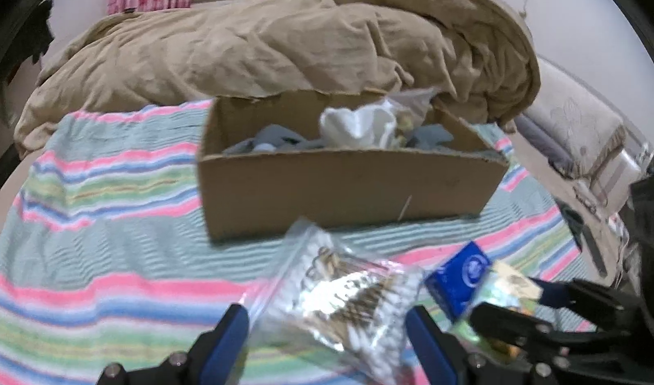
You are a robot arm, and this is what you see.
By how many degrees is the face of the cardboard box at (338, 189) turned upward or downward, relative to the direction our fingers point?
downward by 40 degrees
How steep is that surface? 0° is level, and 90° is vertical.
88 degrees
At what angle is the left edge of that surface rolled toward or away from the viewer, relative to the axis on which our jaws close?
toward the viewer by 15 degrees
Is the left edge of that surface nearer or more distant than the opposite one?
nearer
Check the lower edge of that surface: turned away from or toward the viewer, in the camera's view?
away from the viewer
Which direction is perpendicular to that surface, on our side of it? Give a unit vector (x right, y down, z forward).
(0.26, 0.66, -0.70)
